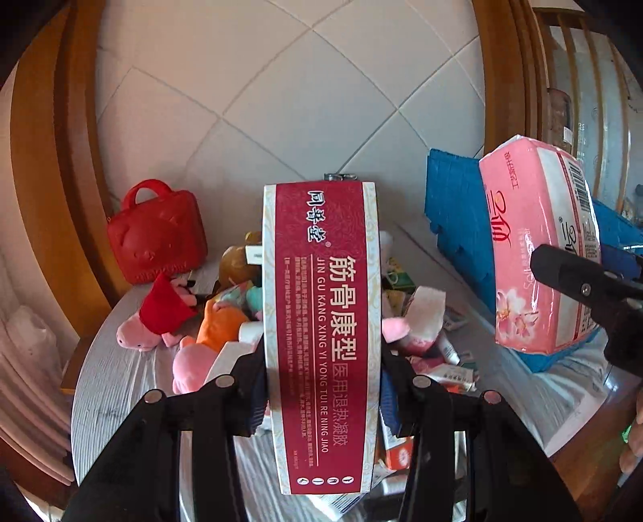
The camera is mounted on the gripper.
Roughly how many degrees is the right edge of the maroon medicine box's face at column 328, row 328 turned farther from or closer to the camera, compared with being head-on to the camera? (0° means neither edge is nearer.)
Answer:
0 degrees
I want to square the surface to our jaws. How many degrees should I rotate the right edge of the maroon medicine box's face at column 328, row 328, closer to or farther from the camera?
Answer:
turn it farther from the camera by 2 degrees
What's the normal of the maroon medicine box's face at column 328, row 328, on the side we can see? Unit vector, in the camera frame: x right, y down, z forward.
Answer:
[-0.02, -0.12, -0.99]
